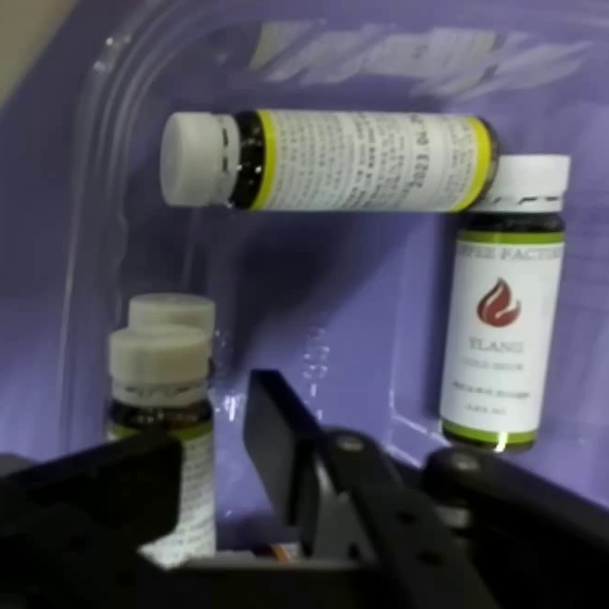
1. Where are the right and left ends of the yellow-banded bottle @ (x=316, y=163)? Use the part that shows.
(x=496, y=162) and (x=160, y=163)
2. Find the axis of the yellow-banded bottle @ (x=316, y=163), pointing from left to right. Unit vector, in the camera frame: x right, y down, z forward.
x=0.88, y=-0.03, z=0.47
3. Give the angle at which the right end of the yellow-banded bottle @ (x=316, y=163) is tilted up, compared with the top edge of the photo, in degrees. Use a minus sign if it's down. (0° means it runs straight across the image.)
0
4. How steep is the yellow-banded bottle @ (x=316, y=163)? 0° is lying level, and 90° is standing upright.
2°
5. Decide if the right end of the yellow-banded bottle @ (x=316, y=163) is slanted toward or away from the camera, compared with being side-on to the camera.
away
